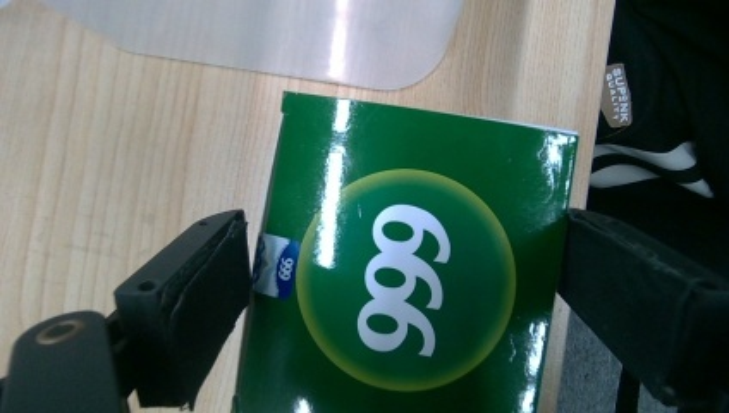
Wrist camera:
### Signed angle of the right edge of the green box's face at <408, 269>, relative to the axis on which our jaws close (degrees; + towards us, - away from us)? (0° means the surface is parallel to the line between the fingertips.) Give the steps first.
Normal (right, down, forward): x=-0.07, y=-0.02, z=-1.00
Line between the fingertips: x=1.00, y=0.00, z=0.00
Result: 4

